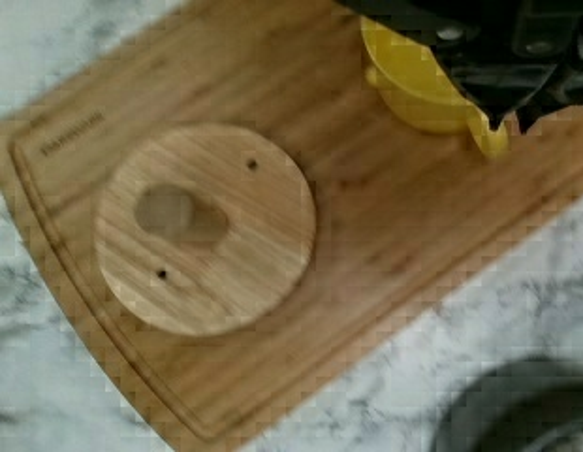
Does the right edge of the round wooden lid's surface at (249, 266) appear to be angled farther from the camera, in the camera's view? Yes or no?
No.
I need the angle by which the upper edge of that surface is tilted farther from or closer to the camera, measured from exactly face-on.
Farther from the camera by 6°.
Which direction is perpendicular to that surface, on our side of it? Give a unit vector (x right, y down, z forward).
x=-0.19, y=-0.17, z=-0.97
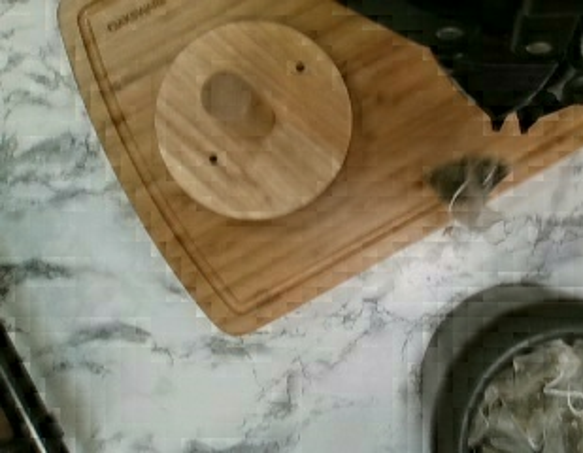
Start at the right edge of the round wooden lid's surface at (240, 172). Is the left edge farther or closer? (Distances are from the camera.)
Farther.
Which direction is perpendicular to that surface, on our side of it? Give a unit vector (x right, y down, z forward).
x=-0.18, y=-0.04, z=-0.98
